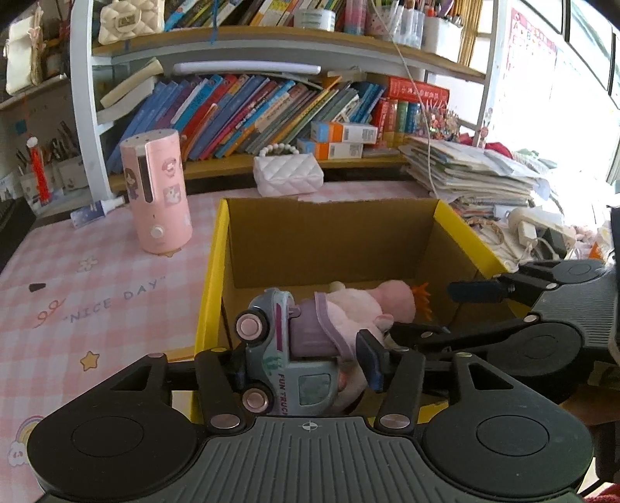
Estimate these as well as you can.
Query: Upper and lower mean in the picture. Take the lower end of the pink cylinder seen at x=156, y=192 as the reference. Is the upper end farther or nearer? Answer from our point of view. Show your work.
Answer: Ends: upper x=148, y=131; lower x=168, y=252
Axis, lower to upper (right, down, forward): (0.09, -0.81, -0.57)
Result: nearer
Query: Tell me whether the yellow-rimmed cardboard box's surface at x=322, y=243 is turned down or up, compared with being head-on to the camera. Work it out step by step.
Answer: Normal (right, down, forward): (0.16, 0.56, -0.82)
Result: down
